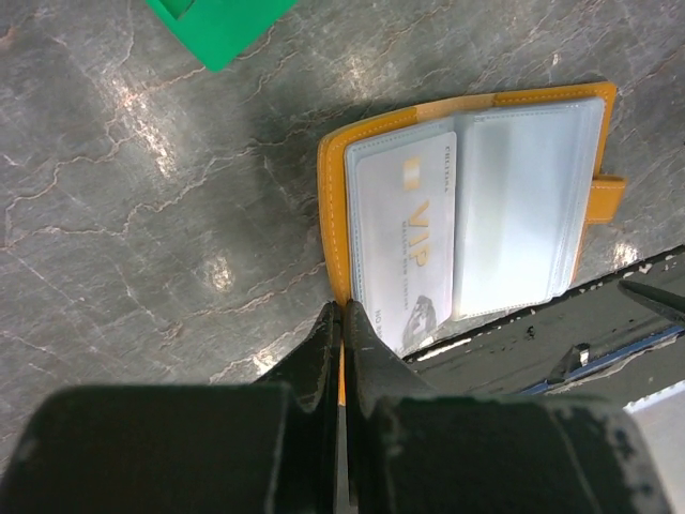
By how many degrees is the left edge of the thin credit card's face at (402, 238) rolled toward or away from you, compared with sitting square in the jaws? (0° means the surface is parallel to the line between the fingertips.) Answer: Toward by 41°
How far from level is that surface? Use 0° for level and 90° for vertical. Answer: 27°
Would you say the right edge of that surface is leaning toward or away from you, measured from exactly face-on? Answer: Away
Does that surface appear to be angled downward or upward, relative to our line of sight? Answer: Down
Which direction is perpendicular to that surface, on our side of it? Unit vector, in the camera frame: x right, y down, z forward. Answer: (0.65, 0.27, -0.71)
